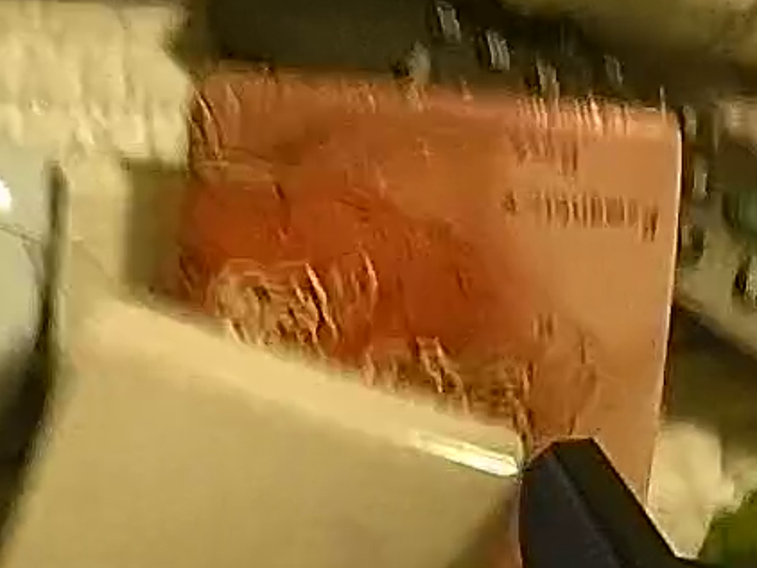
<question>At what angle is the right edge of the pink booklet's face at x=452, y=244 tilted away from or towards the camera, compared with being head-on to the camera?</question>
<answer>Away from the camera by 19 deg.</answer>
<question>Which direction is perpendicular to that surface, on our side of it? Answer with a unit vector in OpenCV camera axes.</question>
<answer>(0.27, 0.03, -0.96)</answer>
